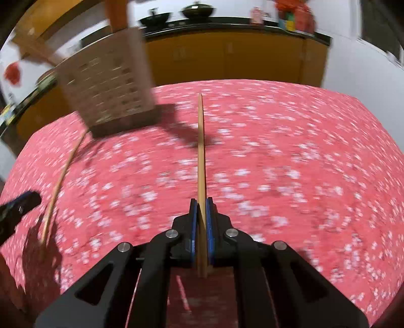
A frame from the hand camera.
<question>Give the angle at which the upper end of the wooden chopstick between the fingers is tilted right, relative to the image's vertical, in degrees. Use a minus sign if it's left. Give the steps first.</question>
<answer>Ends: upper [200, 93]; lower [202, 277]
Result: -1</answer>
